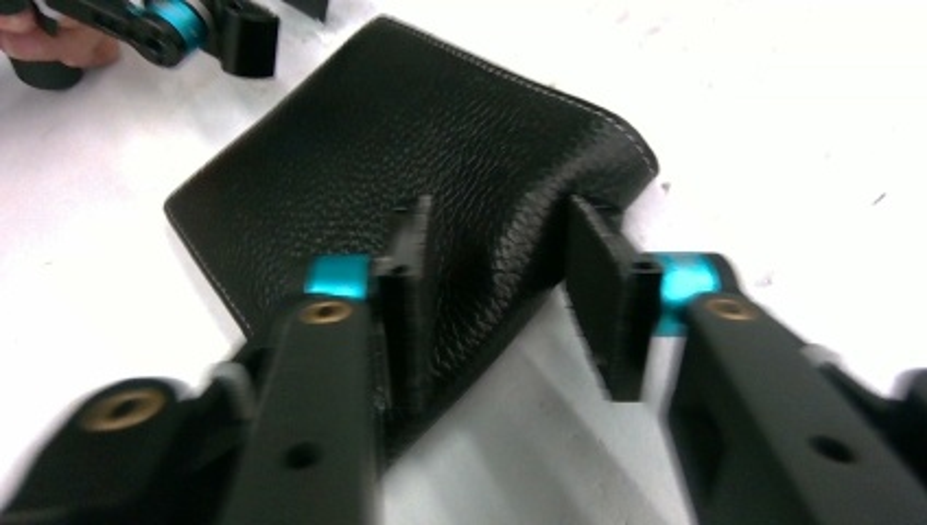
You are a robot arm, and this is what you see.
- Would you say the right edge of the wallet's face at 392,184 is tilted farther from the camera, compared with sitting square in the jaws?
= no
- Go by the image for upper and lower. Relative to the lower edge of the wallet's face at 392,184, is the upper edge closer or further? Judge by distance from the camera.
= further
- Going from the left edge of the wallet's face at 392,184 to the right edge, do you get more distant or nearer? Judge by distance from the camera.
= nearer
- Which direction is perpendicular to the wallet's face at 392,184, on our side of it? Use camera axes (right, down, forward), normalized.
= x=-0.28, y=-0.41, z=-0.87
